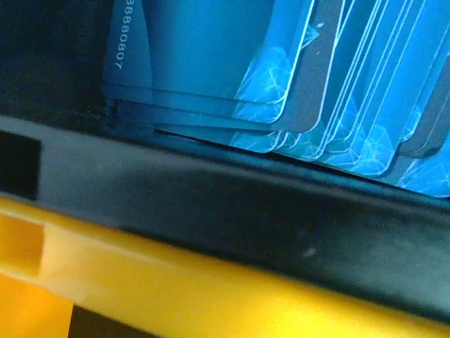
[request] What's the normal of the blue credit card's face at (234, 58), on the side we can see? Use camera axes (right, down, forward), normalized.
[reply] x=-0.15, y=0.08, z=-0.99
